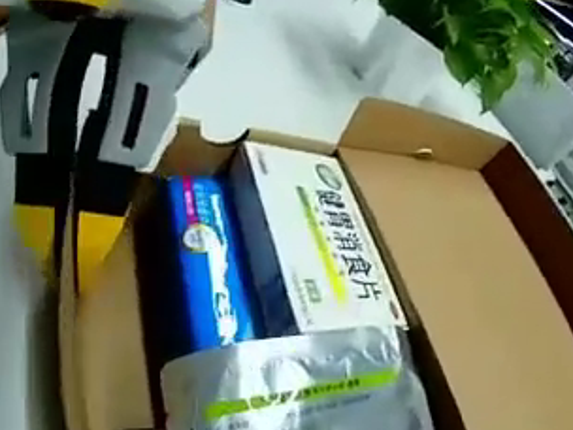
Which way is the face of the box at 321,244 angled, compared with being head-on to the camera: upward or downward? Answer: upward
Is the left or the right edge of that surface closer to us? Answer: the left edge
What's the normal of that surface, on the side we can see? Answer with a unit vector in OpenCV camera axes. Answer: (0.41, -0.64, -0.65)
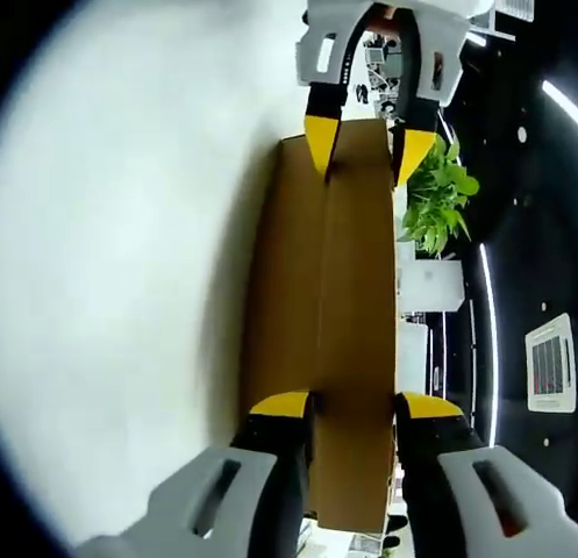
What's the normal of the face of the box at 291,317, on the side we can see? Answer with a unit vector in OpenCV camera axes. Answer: (-0.49, -0.34, -0.80)
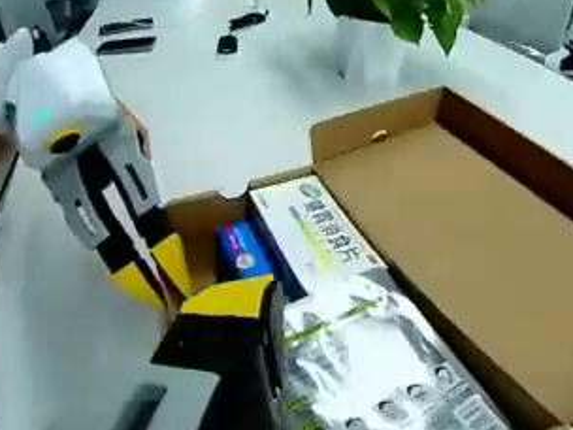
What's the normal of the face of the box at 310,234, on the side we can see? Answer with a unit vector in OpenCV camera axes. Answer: (-0.02, -0.73, -0.68)
